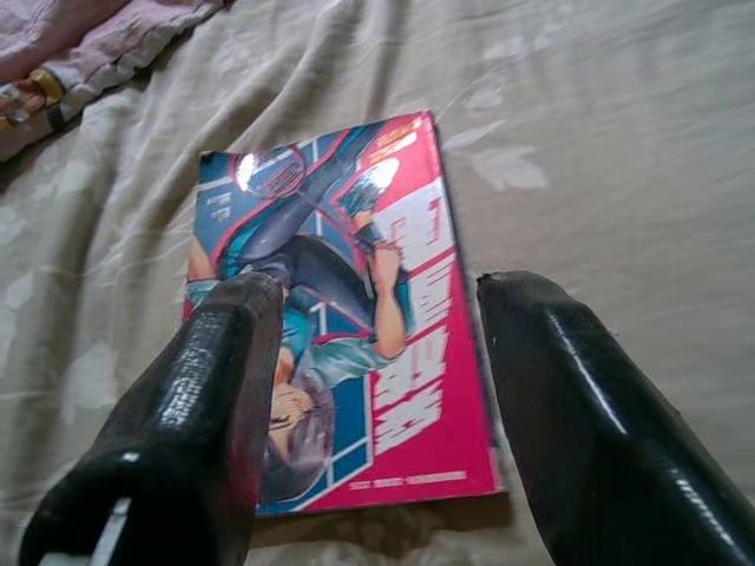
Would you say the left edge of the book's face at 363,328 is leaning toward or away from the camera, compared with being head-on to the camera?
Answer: Away
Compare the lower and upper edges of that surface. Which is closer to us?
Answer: Lower
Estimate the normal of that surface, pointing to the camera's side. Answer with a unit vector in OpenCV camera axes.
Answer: x=-0.25, y=-0.43, z=-0.87
